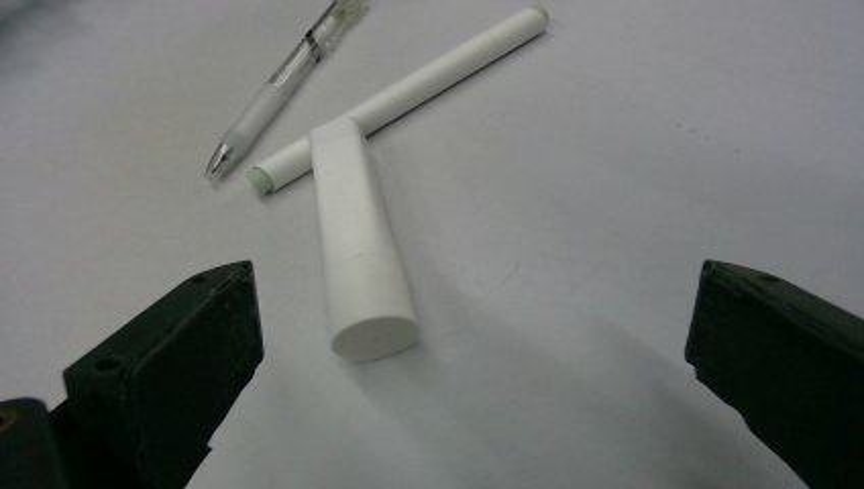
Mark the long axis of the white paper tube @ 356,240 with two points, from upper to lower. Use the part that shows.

333,119 and 379,357

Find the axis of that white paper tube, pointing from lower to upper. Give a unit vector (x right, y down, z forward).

x=-0.25, y=-0.77, z=0.59

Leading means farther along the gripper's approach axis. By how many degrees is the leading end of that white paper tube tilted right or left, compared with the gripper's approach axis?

17° left.

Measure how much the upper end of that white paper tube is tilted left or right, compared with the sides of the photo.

11° left.

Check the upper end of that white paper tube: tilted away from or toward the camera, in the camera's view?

Away from the camera.

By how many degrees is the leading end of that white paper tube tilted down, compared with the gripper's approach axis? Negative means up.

-34

